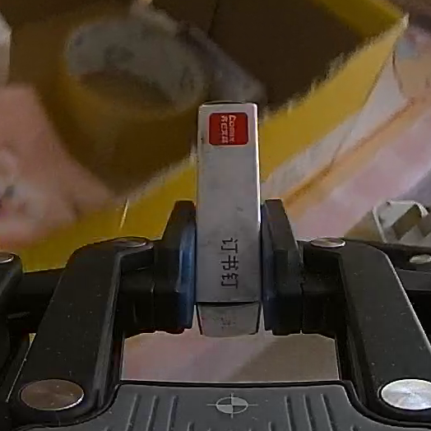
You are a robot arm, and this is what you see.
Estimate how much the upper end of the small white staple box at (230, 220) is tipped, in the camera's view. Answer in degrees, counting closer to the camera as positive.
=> -32
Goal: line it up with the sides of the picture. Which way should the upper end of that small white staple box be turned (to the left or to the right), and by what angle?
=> Turn it 1 deg to the left
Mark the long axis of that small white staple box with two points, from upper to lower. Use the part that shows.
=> (232, 102) and (229, 337)
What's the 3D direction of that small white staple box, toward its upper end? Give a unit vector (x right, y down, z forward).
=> (0.03, -0.85, 0.52)
